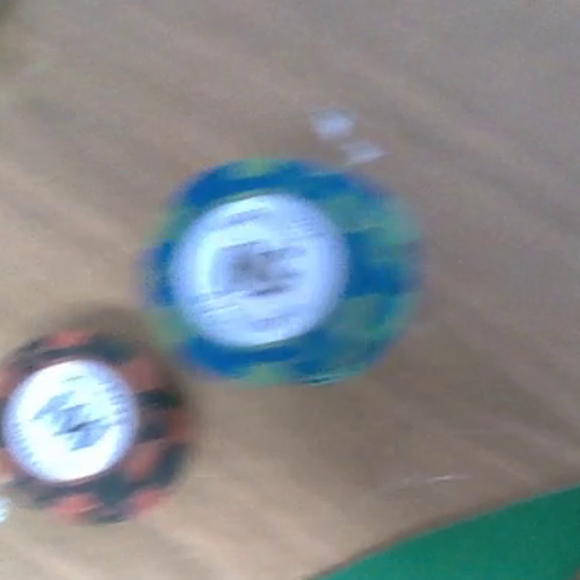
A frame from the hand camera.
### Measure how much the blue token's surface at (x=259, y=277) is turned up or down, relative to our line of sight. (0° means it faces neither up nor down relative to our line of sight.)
up by 16°

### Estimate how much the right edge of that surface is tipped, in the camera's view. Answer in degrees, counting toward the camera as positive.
6

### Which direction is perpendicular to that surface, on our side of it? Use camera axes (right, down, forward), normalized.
(-0.06, -0.25, -0.97)

